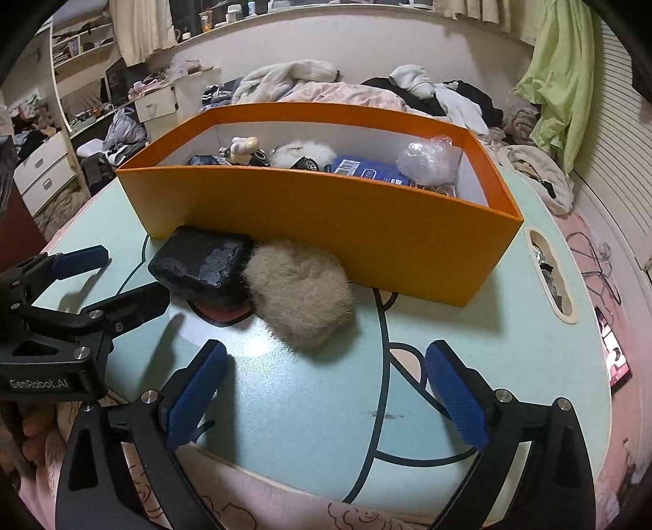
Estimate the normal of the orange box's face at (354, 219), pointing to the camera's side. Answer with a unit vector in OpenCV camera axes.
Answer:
(-0.27, 0.76, -0.60)
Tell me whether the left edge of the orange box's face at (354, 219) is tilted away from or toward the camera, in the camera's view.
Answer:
Away
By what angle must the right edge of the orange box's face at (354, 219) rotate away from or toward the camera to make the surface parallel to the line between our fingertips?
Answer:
Turn it away from the camera by 15 degrees
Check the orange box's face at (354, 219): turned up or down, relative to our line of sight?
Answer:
Down
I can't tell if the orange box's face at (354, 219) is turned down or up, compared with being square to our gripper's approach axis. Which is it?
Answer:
Down
